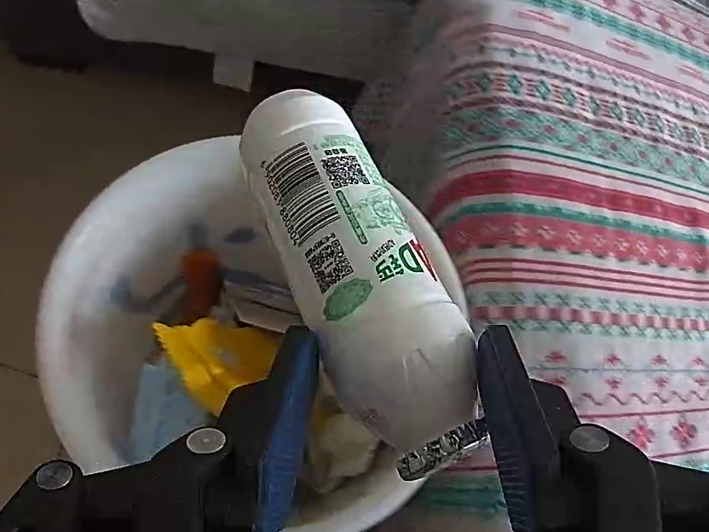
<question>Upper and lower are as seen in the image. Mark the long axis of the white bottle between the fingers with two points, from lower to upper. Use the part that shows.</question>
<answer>column 437, row 437 and column 283, row 91</answer>
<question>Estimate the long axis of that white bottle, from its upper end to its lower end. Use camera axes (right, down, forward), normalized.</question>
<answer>x=0.39, y=0.89, z=-0.22</answer>
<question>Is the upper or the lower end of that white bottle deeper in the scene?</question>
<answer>Upper.</answer>
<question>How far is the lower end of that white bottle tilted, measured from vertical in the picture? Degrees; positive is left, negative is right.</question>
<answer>-24</answer>
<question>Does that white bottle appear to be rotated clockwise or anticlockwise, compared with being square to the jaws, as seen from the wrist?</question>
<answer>Anticlockwise.</answer>
